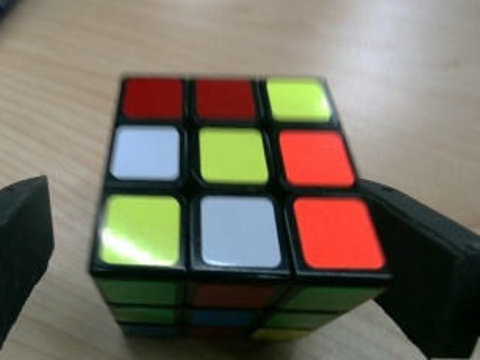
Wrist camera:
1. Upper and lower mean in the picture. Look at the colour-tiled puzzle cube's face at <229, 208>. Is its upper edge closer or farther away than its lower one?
farther away
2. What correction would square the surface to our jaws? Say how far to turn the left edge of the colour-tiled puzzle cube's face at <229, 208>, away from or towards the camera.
turn it 1 deg towards the camera
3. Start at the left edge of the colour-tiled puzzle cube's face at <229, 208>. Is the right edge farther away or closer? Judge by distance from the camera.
farther away
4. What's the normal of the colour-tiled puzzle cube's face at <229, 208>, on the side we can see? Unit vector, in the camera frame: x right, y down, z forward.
(0.17, -0.55, -0.82)
